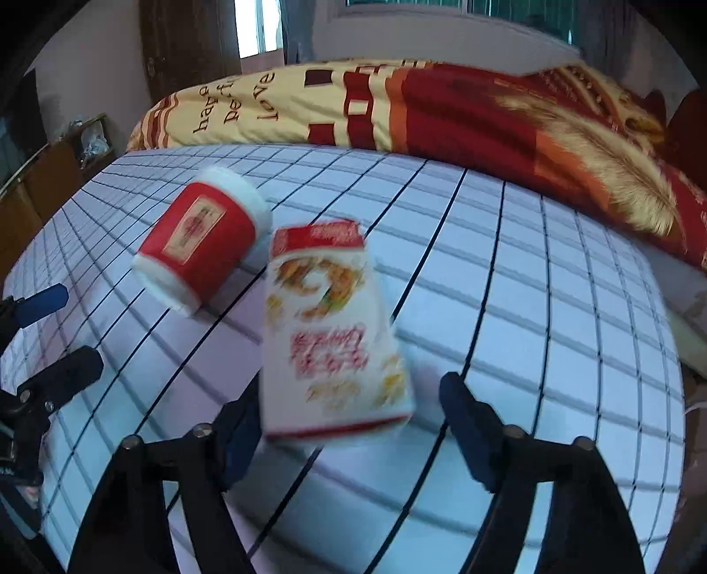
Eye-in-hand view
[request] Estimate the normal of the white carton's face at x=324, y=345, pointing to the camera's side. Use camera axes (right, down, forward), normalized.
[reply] [-0.03, -0.67, -0.74]
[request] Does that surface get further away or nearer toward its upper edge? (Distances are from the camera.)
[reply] further away
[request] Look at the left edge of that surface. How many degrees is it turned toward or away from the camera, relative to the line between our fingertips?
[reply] away by 2 degrees
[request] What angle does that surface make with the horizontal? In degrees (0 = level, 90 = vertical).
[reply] 1 degree
